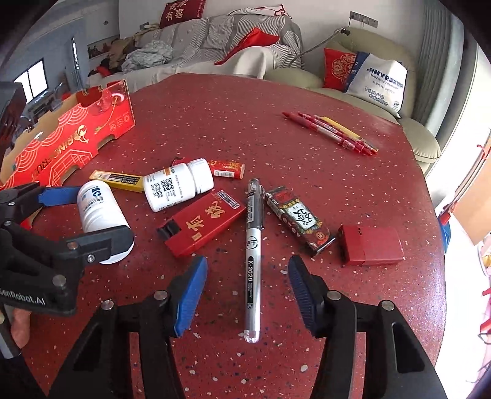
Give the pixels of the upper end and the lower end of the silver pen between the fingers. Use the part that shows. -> (x=255, y=178) and (x=251, y=343)
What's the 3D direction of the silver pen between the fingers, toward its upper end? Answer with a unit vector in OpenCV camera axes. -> (0.04, -0.80, 0.60)
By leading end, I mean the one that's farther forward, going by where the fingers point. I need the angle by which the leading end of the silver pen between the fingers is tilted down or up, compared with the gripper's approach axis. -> 41° up.
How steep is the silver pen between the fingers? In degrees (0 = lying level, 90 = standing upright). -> 4°.
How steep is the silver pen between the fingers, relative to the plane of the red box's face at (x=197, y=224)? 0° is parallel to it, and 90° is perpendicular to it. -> 4°.
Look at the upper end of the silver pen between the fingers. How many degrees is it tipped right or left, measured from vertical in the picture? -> 1° right.
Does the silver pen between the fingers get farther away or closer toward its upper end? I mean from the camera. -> Farther away.
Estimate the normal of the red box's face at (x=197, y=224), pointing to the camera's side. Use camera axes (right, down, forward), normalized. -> (0.04, -0.65, -0.76)
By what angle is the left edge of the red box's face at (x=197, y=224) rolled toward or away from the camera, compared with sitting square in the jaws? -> 2° toward.
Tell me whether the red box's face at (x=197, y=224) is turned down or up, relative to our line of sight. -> Up.
